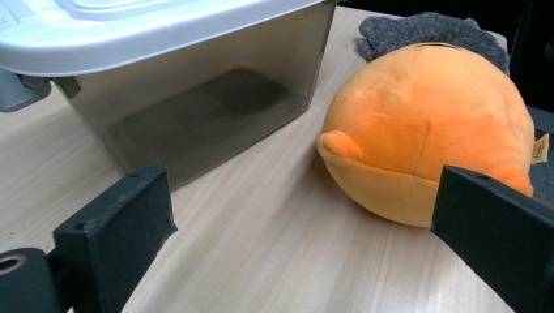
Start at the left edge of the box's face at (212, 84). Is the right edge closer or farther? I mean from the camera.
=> farther
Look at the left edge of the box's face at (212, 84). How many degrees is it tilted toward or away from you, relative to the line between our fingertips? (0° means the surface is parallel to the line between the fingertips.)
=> toward by 42°
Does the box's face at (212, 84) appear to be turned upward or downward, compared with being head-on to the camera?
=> down
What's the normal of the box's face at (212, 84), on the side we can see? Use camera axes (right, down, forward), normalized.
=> [0.66, 0.59, -0.46]
